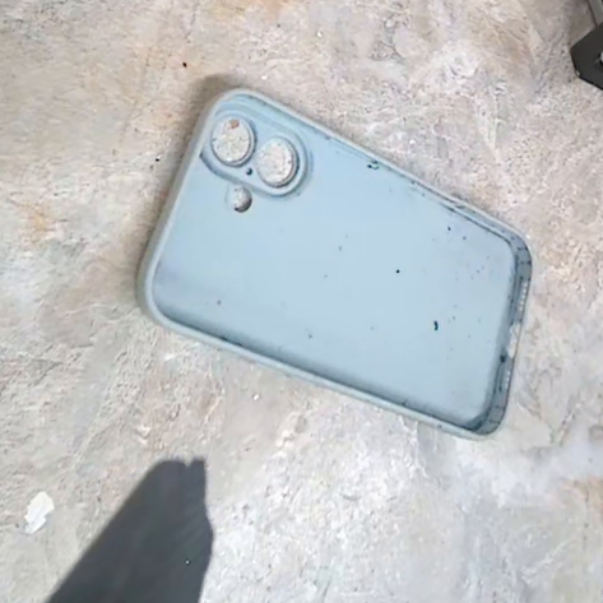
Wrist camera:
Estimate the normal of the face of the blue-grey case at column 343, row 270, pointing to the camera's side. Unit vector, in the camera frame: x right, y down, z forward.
[0.46, 0.03, -0.89]
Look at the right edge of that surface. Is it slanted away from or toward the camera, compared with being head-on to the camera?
away from the camera
